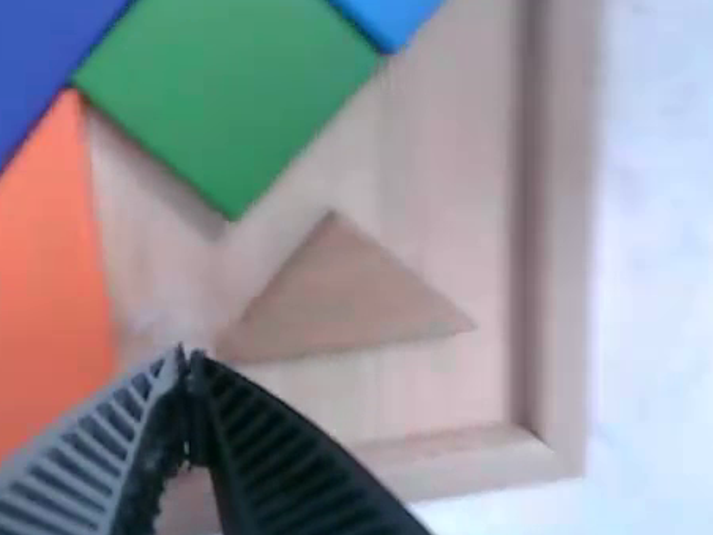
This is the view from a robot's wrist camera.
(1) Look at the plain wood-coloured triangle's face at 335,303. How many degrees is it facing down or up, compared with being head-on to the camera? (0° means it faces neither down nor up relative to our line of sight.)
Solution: Down by 18 deg.
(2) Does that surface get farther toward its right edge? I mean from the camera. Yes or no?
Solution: Yes.
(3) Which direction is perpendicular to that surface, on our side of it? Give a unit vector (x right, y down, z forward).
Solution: (0.25, 0.26, -0.93)
